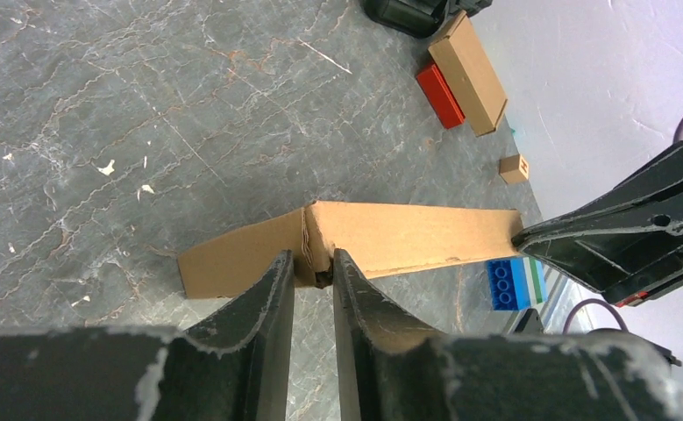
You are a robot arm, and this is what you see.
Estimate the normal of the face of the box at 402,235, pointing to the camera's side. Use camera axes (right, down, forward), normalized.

(0.67, -0.33, -0.67)

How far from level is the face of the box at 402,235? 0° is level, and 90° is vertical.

9°

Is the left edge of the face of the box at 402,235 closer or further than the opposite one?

closer

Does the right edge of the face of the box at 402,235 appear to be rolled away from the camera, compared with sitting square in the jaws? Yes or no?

yes

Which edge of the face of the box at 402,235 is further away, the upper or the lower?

upper

